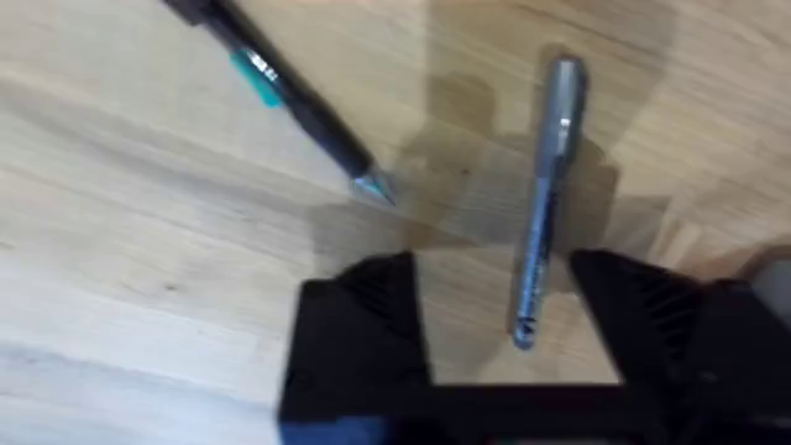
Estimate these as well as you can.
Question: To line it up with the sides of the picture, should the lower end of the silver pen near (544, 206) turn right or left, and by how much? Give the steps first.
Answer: Ends: lower (520, 348); upper (570, 56)
Result: Turn it 10° right

